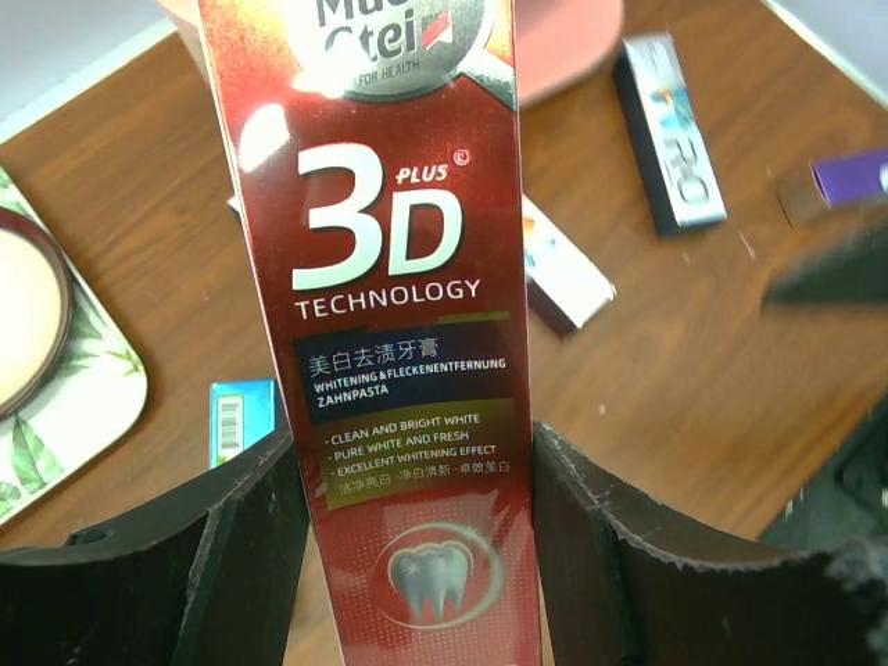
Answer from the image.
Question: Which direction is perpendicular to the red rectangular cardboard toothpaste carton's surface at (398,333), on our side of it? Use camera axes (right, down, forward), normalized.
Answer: (0.08, 0.31, -0.95)

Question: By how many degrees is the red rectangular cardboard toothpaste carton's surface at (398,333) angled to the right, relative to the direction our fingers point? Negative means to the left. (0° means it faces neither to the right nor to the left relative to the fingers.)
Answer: 6

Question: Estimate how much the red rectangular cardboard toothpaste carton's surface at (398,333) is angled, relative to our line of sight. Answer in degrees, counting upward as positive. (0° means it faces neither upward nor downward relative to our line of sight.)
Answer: -18

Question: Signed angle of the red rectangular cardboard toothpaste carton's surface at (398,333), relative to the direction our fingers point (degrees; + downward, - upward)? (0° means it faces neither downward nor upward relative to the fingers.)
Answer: -30

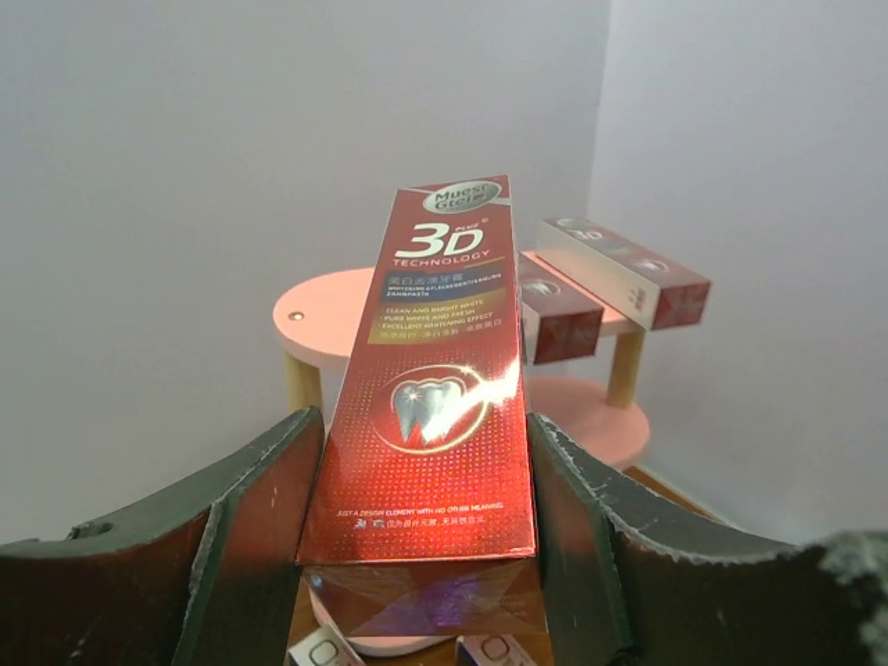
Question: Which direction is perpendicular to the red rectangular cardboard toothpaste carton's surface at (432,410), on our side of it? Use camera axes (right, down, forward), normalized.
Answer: (-0.17, -0.74, -0.65)

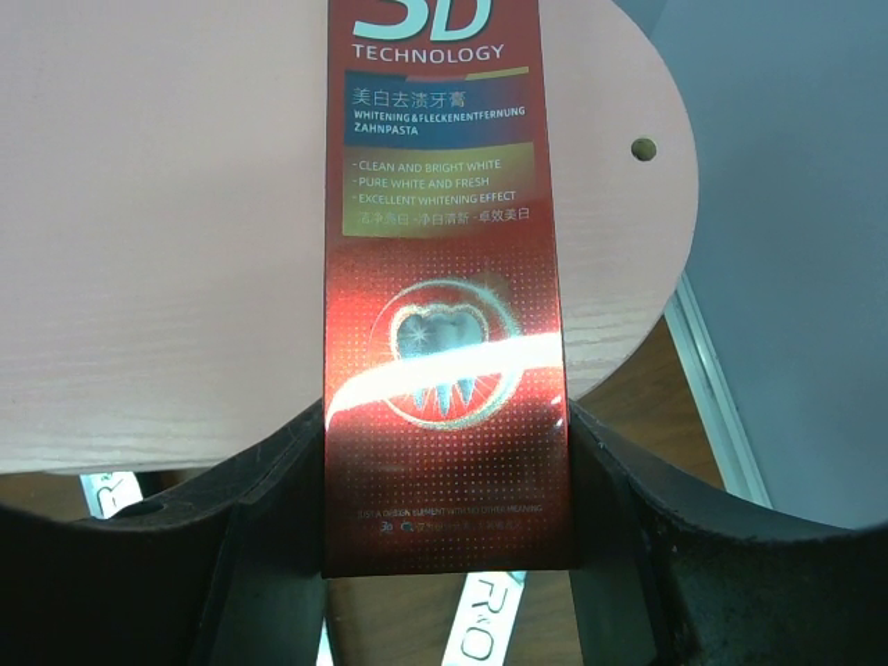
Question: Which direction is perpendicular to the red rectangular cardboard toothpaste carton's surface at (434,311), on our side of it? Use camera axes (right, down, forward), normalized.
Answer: (0.01, -0.22, -0.98)

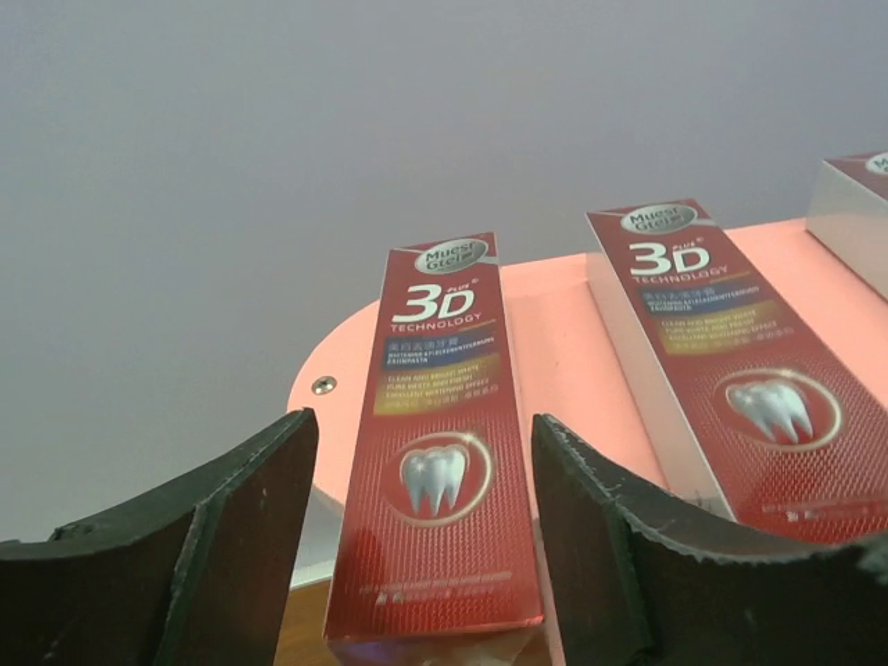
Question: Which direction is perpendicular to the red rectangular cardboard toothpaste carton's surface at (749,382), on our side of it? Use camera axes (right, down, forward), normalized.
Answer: (-0.18, -0.81, -0.57)

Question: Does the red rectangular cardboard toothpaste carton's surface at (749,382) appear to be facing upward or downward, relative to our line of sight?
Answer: Upward.

